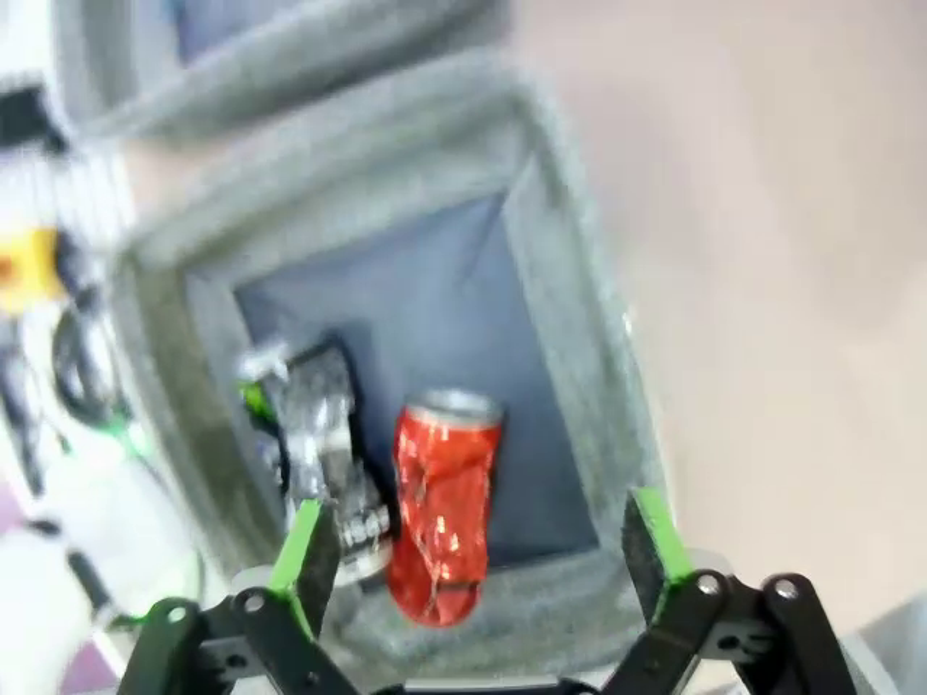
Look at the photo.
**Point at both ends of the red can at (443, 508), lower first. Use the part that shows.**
(434, 626) and (453, 389)

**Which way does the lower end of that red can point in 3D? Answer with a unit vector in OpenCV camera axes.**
[-0.08, 1.00, 0.00]

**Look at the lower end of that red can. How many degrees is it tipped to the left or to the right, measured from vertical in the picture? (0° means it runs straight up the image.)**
left by 4 degrees

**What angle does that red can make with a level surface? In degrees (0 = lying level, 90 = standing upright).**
10 degrees

